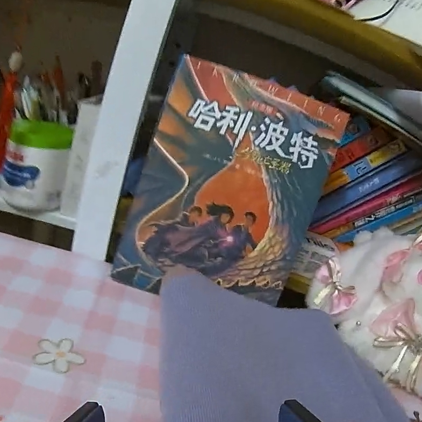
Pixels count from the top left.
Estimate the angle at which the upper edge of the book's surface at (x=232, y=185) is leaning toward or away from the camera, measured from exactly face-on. 0 deg
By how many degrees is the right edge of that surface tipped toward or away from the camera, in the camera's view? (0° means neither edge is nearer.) Toward by 2 deg
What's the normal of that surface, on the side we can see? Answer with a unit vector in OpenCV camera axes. x=-0.09, y=0.07, z=-0.99
